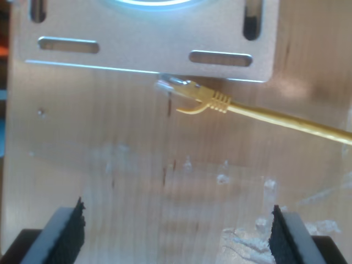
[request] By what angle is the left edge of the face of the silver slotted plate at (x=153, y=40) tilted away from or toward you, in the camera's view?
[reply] away from me by 6 degrees
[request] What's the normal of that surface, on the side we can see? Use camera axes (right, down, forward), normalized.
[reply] [-0.05, 0.11, -0.99]
